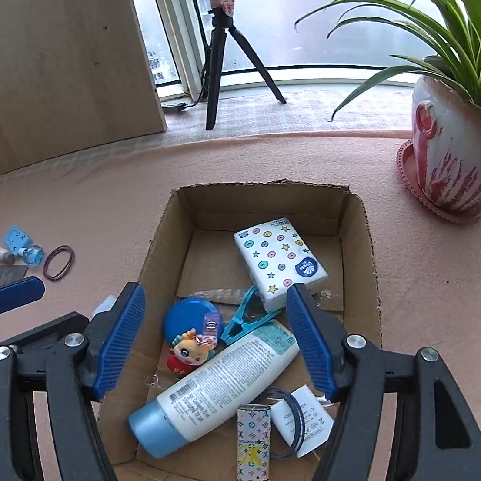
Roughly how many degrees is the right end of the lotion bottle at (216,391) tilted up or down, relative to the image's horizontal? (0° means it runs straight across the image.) up by 38 degrees
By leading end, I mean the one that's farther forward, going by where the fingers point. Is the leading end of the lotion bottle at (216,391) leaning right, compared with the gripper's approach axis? yes
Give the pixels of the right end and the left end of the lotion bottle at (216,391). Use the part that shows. (287,329) and (139,443)
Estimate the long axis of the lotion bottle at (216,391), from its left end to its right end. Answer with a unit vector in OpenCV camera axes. x=0.72, y=-0.52, z=0.45
